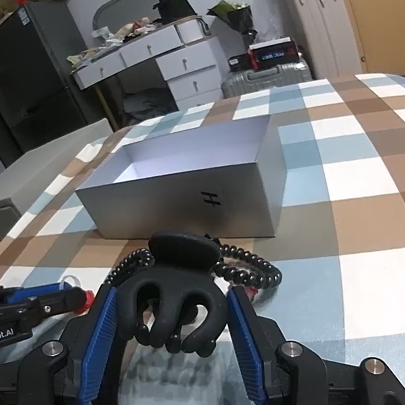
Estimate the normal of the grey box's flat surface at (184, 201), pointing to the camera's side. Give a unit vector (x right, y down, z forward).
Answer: x=-0.32, y=0.59, z=-0.74
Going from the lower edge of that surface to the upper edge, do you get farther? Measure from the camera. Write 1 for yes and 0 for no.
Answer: 0
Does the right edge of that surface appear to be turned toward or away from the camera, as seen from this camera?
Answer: Toward.
